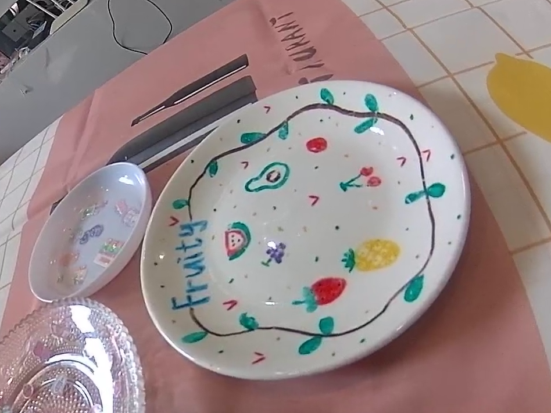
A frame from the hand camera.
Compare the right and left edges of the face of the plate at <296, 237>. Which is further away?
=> The left edge
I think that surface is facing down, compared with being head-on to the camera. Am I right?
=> No
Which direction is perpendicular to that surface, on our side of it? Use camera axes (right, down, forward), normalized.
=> (-0.44, -0.59, -0.68)
